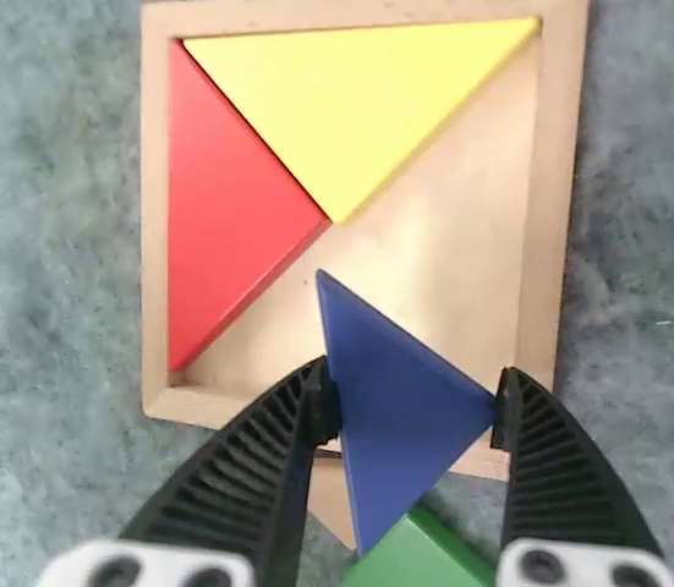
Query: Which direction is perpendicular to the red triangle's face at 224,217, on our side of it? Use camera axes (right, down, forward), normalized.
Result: (-0.43, 0.13, -0.89)
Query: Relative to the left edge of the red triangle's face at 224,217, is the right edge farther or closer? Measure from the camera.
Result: closer
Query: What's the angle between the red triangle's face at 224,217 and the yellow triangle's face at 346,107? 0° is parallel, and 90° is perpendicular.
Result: 2°
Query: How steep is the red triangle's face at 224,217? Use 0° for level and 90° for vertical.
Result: 0°
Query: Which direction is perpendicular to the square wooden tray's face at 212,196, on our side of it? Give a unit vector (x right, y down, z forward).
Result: (-0.37, 0.18, -0.91)
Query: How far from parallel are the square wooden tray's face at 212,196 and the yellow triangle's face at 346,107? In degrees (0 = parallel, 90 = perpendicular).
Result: 5°
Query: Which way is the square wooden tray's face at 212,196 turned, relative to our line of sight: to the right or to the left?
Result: left
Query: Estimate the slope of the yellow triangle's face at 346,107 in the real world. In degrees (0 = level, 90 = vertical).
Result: 2°
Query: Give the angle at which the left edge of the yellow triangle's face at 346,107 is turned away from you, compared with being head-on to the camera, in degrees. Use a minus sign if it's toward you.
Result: 24
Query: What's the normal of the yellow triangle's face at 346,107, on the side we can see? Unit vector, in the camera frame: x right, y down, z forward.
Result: (-0.42, 0.10, -0.90)
